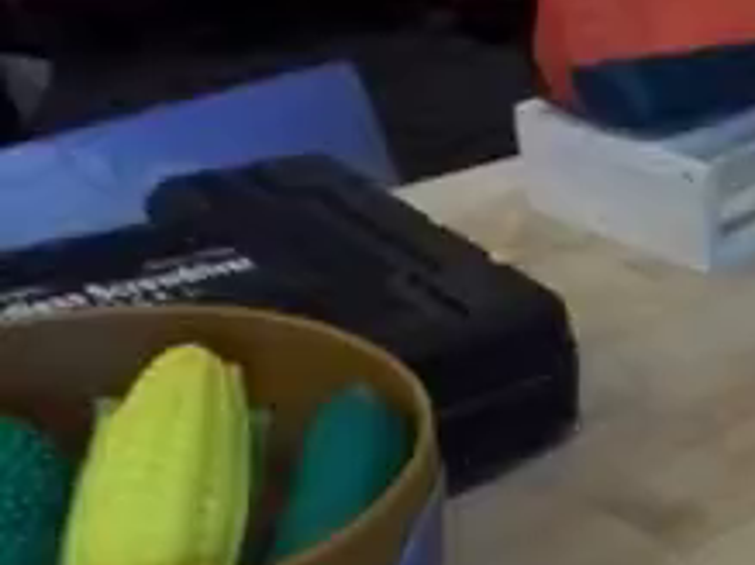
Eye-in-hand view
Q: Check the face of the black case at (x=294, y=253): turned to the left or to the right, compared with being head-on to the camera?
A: left
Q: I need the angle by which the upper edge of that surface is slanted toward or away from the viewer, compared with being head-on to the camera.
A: 66 degrees away
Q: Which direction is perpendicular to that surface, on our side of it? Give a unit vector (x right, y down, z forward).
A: x=-0.14, y=-0.89, z=-0.43
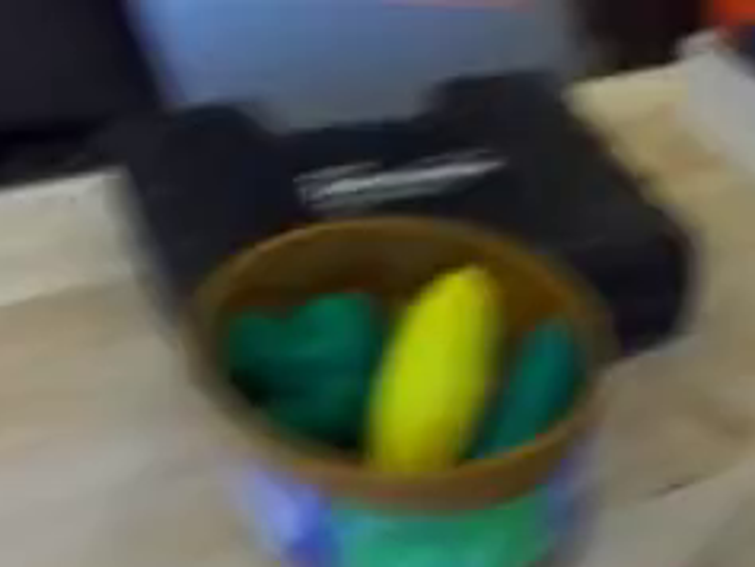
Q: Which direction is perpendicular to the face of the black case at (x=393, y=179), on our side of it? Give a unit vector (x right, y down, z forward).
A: x=-0.02, y=-0.81, z=-0.59
